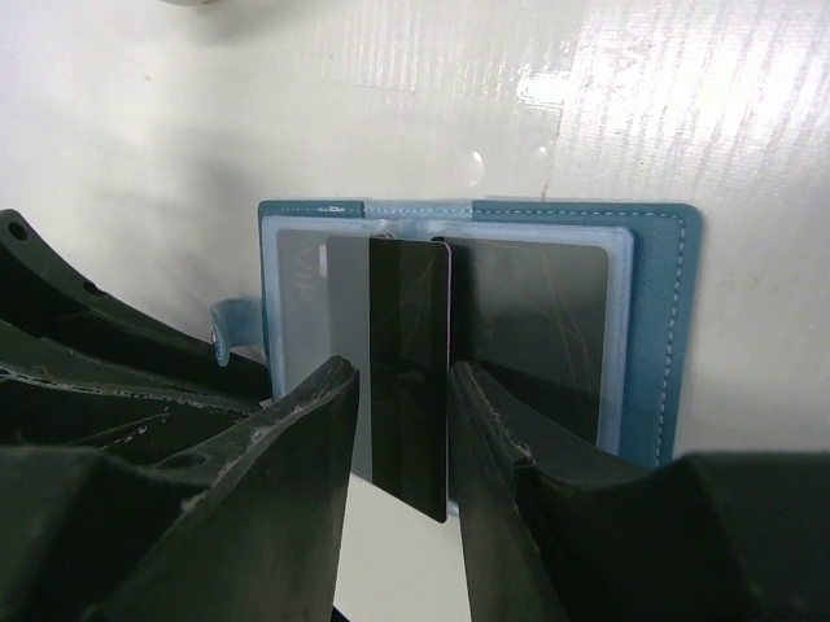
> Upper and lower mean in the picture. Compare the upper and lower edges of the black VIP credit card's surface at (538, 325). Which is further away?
The lower edge.
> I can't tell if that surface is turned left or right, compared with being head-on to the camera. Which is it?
Left.
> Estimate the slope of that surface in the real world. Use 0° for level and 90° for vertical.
1 deg.
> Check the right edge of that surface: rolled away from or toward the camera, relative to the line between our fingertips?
Toward the camera.
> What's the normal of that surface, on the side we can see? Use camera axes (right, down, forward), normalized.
[-0.59, 0.16, -0.79]
